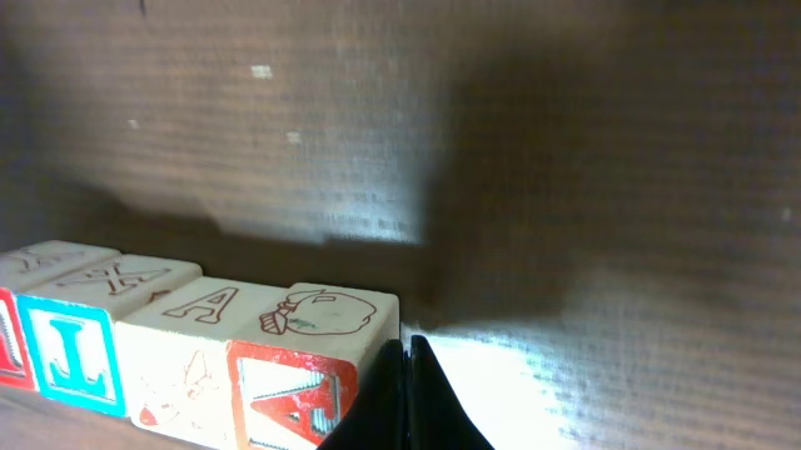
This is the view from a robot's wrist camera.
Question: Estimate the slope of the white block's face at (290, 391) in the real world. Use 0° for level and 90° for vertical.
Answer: 2°

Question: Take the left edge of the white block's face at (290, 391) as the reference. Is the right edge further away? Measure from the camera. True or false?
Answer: false

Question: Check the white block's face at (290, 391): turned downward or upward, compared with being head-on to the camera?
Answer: down

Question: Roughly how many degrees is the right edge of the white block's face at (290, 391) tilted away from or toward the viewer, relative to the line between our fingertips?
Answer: 13° toward

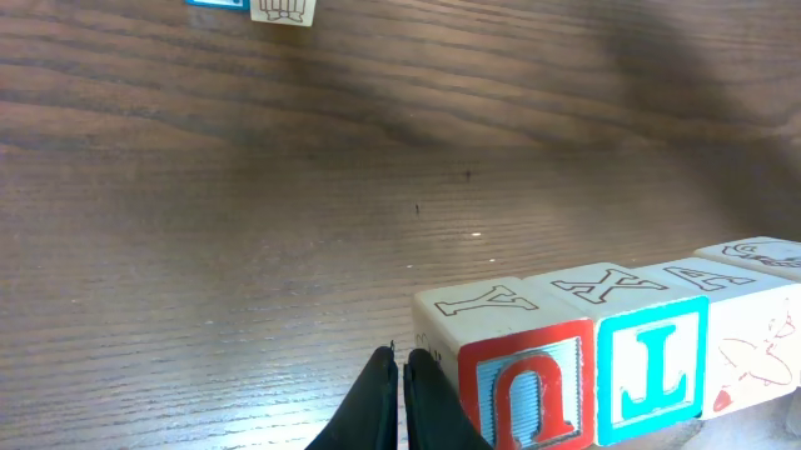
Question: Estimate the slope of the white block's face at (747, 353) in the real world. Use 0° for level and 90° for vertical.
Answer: 15°

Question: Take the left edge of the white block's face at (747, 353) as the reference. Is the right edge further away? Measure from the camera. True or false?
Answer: true

